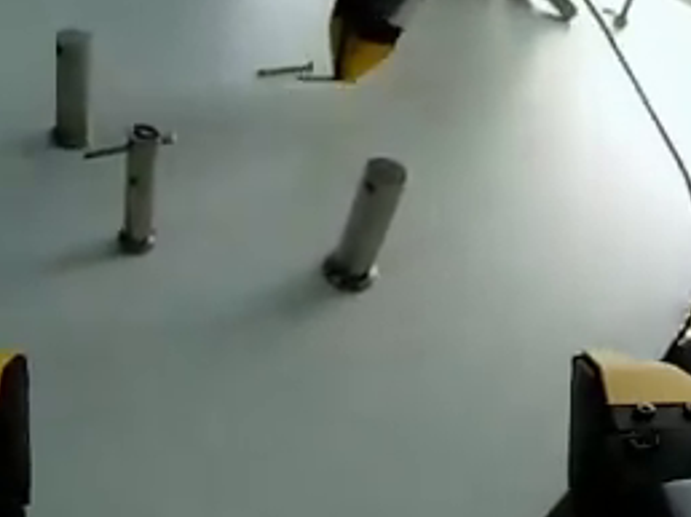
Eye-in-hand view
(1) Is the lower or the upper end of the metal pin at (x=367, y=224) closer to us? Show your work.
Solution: Ends: upper (x=391, y=159); lower (x=342, y=289)
Axis, lower to upper (right, down, forward): x=0.26, y=-0.71, z=-0.66
Result: upper
